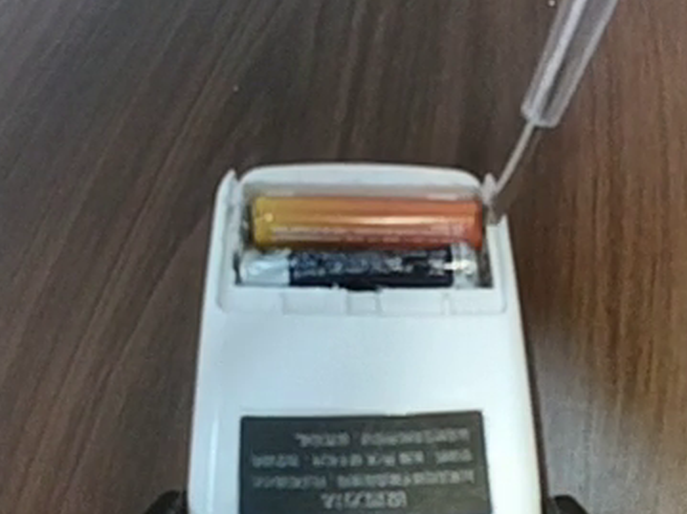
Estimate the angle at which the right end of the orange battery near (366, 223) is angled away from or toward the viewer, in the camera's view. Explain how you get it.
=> Ends: right (481, 223); left (251, 221)
Axis, left to right (right, down, forward): x=1.00, y=0.01, z=-0.01
Result: 2 deg away
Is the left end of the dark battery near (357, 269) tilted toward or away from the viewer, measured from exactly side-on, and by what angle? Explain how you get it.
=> Ends: left (238, 267); right (477, 269)
Axis, right to left (right, down, forward): x=-1.00, y=-0.01, z=0.00
Result: 1 deg toward
